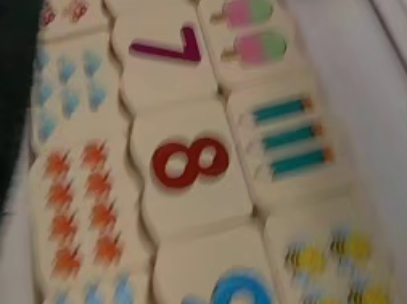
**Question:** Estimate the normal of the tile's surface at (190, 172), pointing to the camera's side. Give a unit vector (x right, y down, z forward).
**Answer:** (-0.06, -0.41, -0.91)

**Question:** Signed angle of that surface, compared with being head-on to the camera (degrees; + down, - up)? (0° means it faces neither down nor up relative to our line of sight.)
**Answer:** -23

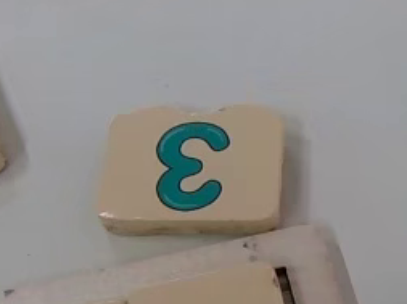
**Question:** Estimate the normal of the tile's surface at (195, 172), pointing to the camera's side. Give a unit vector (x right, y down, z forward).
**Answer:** (-0.17, -0.66, -0.73)

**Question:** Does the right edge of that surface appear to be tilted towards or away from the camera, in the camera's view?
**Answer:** Towards the camera

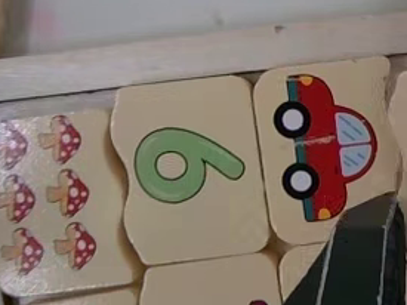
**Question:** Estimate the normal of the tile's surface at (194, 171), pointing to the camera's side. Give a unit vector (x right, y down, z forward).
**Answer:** (-0.31, 0.06, -0.95)

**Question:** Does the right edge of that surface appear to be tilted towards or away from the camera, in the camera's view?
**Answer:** Towards the camera

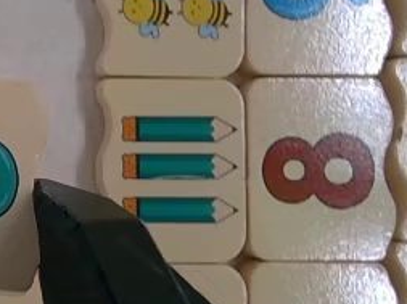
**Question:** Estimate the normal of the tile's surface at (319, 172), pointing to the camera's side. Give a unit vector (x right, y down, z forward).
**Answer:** (0.41, -0.02, -0.91)

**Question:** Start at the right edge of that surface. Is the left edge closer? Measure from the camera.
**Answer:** Yes

